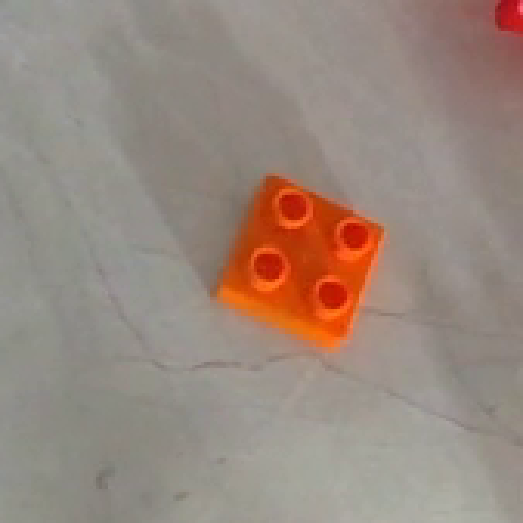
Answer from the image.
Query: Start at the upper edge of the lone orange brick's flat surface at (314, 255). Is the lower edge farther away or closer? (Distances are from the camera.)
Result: closer
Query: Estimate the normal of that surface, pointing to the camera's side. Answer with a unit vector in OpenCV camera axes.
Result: x=0.19, y=-0.30, z=-0.94
